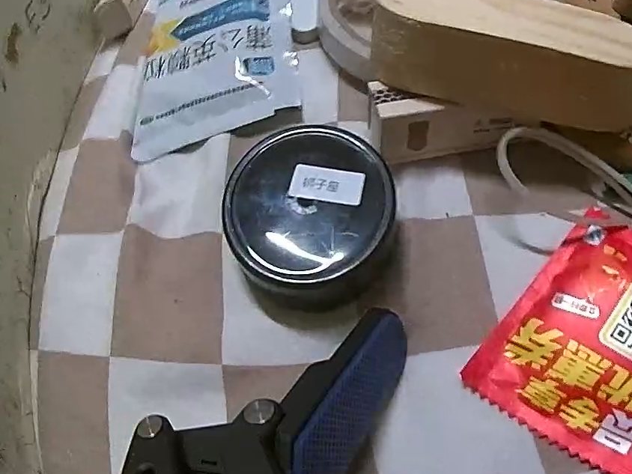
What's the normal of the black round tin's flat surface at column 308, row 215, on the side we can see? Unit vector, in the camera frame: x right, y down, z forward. [-0.16, -0.46, -0.87]
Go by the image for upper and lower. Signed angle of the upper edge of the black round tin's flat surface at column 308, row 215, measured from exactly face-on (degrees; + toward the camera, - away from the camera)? -31
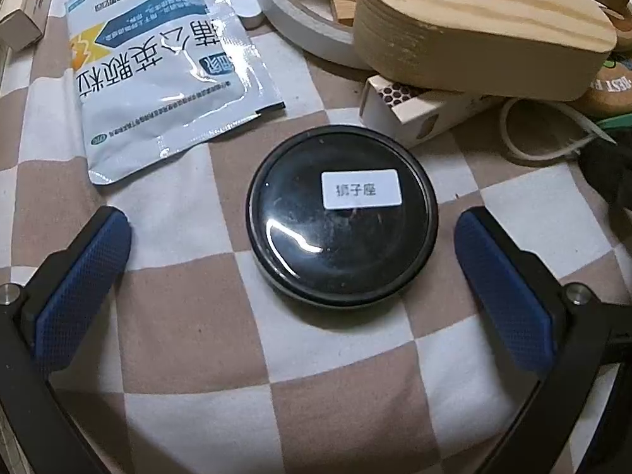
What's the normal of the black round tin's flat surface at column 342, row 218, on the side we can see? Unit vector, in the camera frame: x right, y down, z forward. [0.05, -0.26, -0.96]
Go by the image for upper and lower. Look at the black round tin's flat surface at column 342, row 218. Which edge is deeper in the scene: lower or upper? Upper
